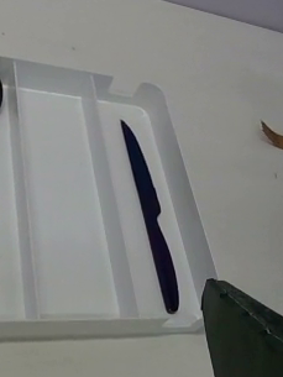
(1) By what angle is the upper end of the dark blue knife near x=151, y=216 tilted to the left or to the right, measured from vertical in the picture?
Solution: Left by 14 degrees.
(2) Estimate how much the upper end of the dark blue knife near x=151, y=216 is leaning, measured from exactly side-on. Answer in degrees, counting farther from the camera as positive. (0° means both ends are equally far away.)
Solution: 29
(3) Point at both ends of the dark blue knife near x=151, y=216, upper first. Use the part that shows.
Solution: x=126, y=120 and x=176, y=312
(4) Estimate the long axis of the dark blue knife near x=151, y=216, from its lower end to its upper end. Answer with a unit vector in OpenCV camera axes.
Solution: (-0.21, -0.82, 0.52)
